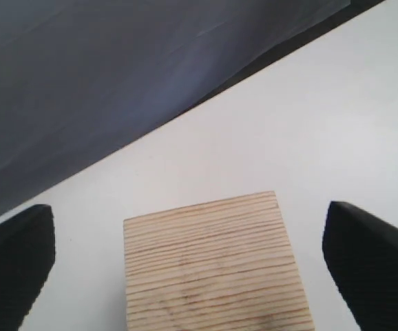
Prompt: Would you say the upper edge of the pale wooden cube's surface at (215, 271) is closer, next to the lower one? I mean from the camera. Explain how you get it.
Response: Normal (right, down, forward): x=-0.15, y=-0.45, z=-0.88
Result: no

